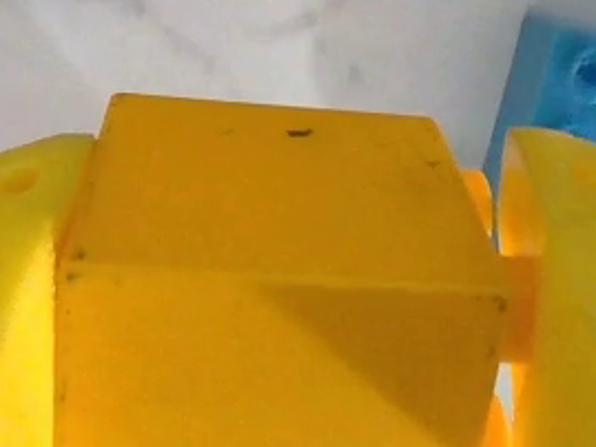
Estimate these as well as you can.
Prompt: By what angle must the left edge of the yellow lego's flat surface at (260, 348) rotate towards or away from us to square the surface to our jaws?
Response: Turn it away from us by 3 degrees.

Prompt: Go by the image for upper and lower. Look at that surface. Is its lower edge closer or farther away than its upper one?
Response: Farther away.

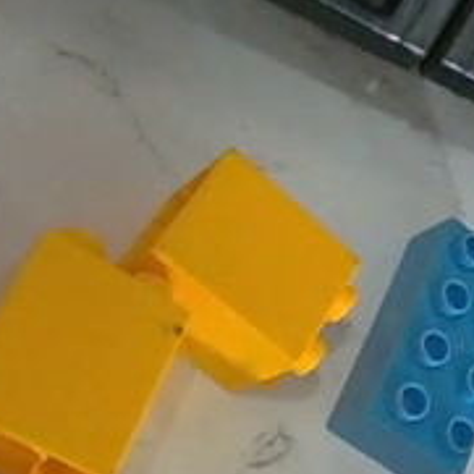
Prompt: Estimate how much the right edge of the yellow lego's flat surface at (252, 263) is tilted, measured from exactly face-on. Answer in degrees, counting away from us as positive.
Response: 28

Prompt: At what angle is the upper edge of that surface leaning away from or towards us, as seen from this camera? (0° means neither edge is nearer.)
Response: Away from us by 19 degrees.

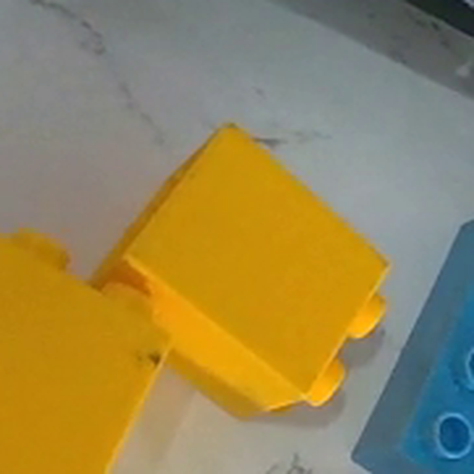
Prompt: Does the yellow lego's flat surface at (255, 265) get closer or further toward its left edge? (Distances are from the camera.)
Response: Closer.

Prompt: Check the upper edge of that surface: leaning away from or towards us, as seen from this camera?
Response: Away from us.

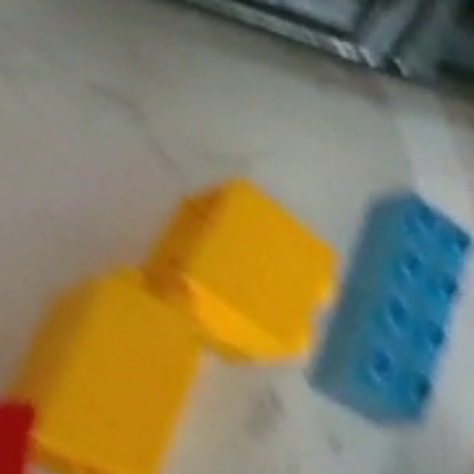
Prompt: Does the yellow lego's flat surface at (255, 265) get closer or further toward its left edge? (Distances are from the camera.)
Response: Closer.

